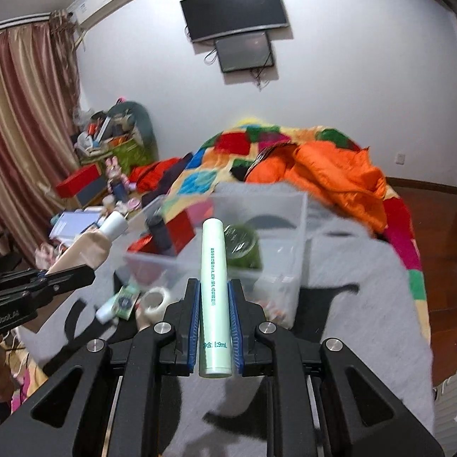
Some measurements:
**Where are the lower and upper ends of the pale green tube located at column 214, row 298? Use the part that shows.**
column 215, row 377 and column 213, row 218

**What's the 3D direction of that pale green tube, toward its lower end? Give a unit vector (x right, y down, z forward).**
x=0.07, y=0.66, z=-0.75

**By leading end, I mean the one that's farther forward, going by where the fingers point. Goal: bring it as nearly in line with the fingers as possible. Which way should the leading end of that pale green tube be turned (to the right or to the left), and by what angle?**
0°

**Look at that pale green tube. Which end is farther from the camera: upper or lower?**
the upper end

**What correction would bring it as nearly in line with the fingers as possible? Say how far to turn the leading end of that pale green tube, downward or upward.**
turn it downward by 28°

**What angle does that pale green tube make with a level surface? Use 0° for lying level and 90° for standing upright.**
6°

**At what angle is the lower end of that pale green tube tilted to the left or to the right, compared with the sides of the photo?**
to the right by 1°

